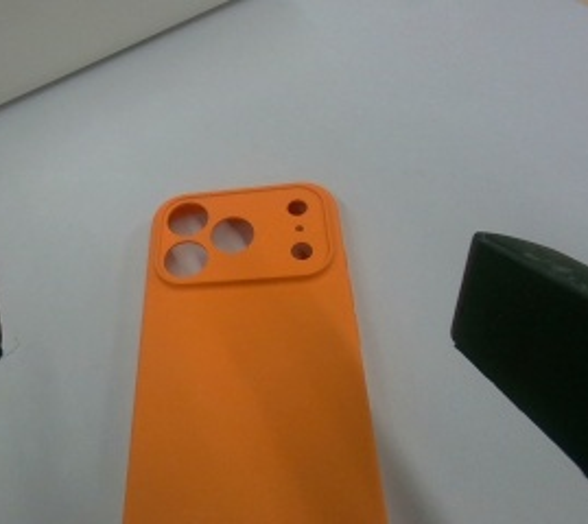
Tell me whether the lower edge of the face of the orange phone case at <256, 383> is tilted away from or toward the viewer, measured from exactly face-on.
Toward
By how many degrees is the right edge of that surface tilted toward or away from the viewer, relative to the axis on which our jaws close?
Toward by 11°
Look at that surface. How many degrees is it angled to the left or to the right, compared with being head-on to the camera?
Left by 3°
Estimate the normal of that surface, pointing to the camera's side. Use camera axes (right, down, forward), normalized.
(0.00, -0.52, -0.85)
